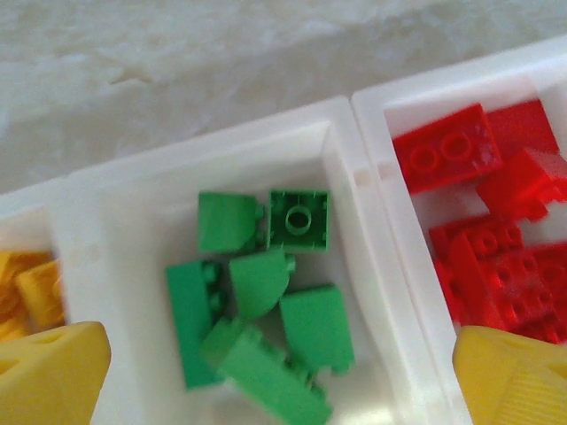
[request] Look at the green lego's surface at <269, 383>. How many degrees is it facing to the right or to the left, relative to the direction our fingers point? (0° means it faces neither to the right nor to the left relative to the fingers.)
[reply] 24° right
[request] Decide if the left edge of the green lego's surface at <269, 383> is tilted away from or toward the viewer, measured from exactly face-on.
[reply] toward
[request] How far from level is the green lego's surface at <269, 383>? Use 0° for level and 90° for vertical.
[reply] 26°
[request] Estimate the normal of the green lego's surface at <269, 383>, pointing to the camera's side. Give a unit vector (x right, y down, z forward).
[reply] [0.38, 0.00, -0.92]
